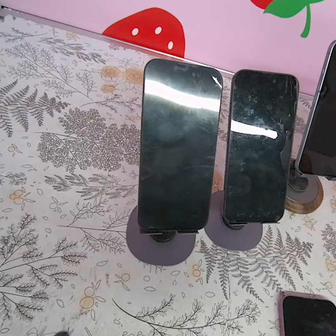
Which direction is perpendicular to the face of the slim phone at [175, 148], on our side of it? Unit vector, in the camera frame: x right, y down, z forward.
[0.14, 0.22, -0.97]

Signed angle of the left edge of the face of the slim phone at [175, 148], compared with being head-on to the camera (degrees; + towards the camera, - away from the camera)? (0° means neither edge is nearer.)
9

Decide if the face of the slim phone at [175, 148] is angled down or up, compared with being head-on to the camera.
down

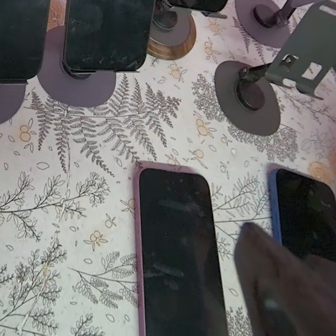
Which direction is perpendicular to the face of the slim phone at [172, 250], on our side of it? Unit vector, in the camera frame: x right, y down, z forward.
[0.51, -0.20, -0.84]

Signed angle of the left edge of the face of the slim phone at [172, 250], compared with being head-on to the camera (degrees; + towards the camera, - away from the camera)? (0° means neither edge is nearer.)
31

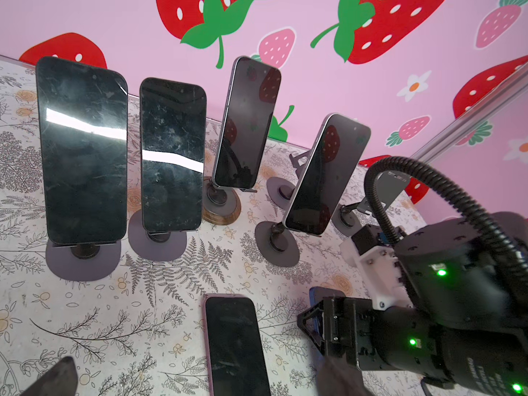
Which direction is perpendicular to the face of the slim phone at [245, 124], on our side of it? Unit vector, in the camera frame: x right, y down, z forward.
[0.59, 0.31, -0.75]

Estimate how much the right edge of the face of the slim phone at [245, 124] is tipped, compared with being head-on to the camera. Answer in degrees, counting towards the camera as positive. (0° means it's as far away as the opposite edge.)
-32

